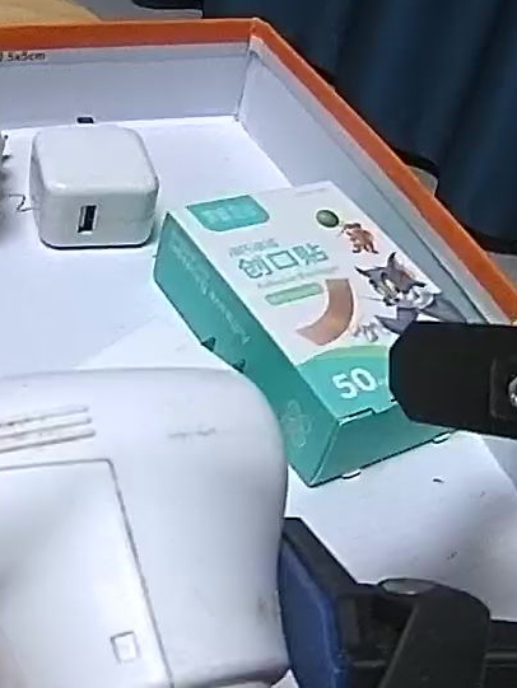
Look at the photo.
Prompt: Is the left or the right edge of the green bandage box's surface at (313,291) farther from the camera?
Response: right

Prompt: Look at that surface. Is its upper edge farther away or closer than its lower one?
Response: farther away

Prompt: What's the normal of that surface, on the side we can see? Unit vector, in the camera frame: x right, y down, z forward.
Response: (0.22, -0.71, -0.67)

